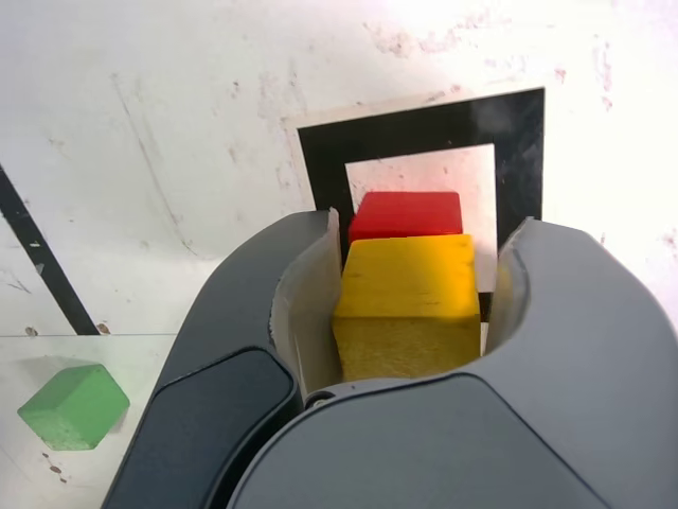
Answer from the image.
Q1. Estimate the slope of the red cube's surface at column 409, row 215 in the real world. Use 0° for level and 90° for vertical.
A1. 90°

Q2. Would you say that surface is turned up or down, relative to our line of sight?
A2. up

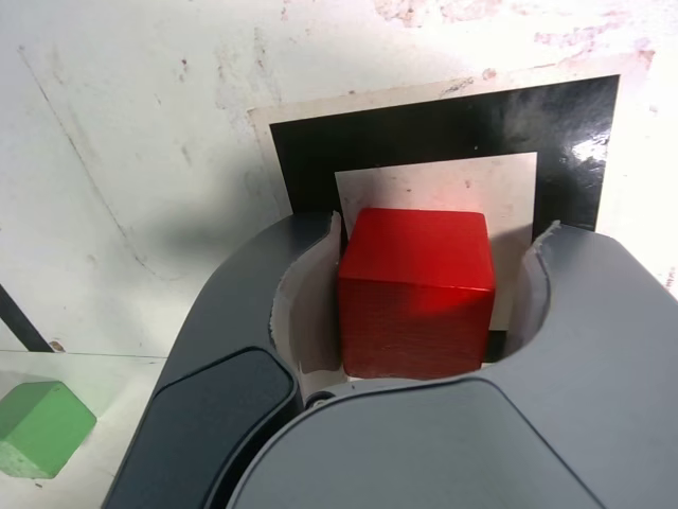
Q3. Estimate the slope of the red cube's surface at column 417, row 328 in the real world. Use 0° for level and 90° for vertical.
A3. 6°

